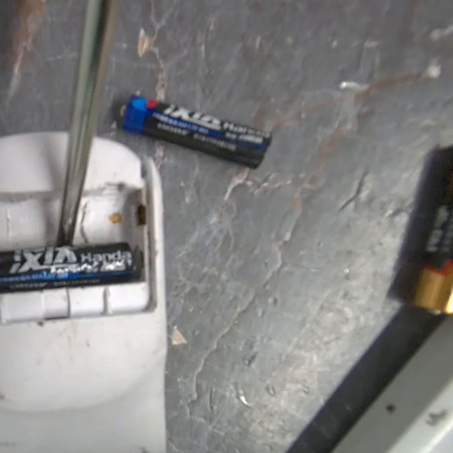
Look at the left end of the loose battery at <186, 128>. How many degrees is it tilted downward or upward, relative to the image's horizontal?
18 deg up
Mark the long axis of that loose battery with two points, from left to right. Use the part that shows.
<112, 104> and <266, 153>
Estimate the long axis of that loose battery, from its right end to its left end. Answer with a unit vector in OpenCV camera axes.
[-0.91, -0.36, -0.20]
